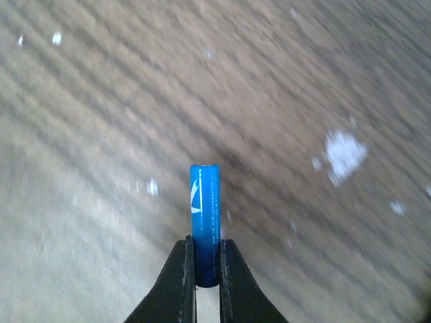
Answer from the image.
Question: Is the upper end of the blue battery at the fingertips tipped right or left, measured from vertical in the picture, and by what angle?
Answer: 0°.

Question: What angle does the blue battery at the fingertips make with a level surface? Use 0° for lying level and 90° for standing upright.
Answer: 3°.

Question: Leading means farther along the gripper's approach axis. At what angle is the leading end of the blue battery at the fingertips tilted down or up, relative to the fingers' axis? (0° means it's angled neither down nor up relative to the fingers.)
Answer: Up by 68°.

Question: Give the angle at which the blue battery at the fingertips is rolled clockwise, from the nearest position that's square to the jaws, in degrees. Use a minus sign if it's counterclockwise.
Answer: 0

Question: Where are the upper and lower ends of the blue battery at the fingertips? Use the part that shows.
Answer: (206, 165) and (207, 287)

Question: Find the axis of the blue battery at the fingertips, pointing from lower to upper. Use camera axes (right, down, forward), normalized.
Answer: [-0.01, -1.00, -0.05]

